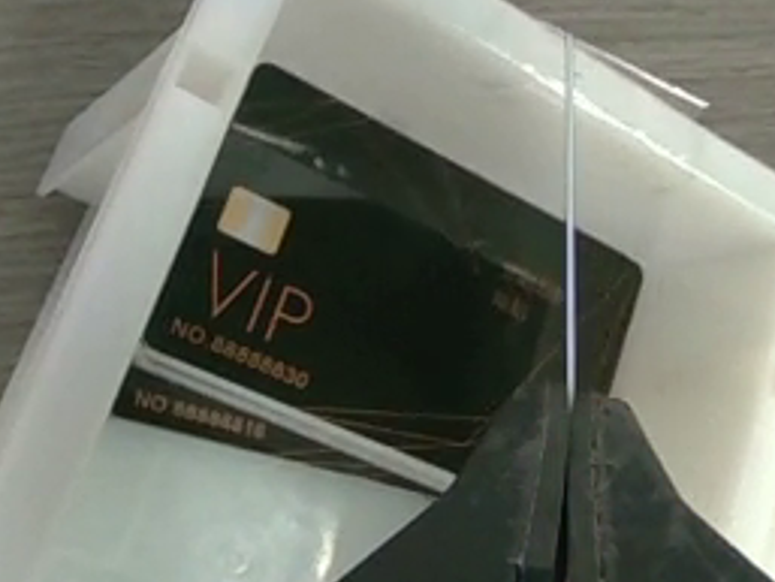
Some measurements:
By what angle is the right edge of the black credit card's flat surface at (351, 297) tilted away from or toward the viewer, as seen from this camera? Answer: Away from the viewer by 24 degrees.
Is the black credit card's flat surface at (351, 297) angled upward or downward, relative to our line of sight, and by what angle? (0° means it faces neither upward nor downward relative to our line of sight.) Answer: Upward by 3 degrees.
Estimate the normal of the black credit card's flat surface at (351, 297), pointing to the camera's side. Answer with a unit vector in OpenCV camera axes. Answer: [0.43, -0.06, -0.90]
